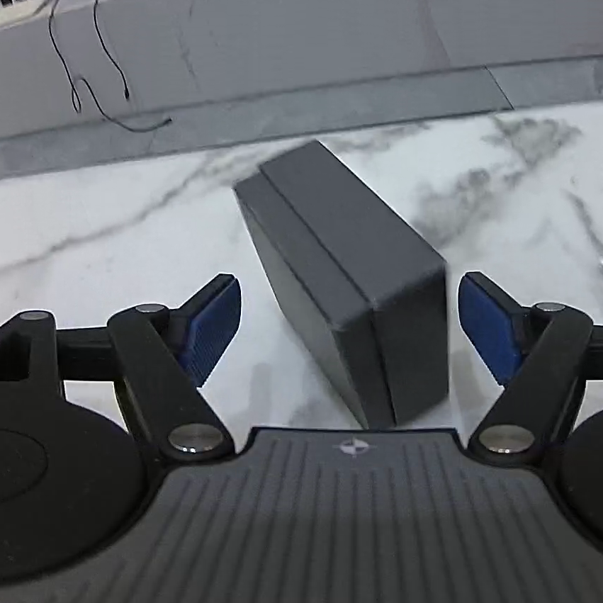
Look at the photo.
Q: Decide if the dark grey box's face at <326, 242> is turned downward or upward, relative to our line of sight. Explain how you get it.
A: Normal (right, down, forward): (-0.27, -0.55, -0.79)
Result: Up.
